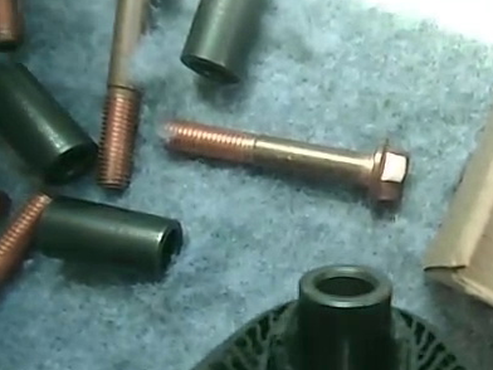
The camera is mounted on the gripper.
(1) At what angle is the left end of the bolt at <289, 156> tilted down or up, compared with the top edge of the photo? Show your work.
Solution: Ends: left <163, 134>; right <406, 178>
Result: 10° up
